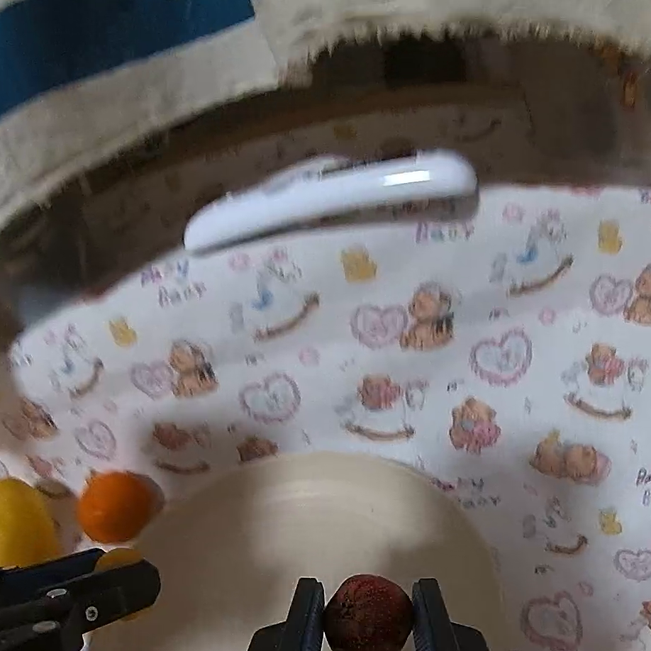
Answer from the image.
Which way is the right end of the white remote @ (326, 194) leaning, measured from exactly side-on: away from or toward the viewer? Toward.
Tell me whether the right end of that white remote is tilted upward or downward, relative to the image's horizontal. Up.
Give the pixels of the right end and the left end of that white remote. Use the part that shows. (476, 172) and (181, 238)
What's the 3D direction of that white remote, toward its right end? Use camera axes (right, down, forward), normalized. x=0.94, y=-0.14, z=-0.31
